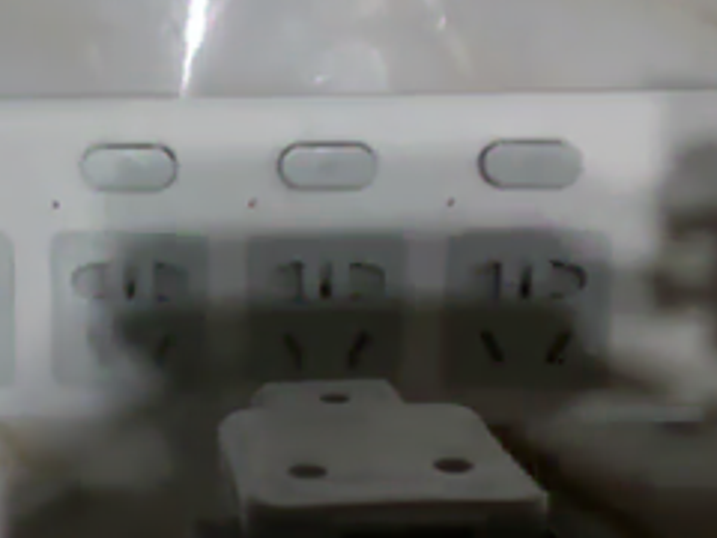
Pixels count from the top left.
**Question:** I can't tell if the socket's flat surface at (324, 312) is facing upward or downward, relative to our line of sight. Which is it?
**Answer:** Downward.

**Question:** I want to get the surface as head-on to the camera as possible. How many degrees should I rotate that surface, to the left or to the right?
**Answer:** Turn it 6° to the left.

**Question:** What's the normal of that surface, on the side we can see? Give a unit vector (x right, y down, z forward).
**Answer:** [0.13, 0.12, -0.98]

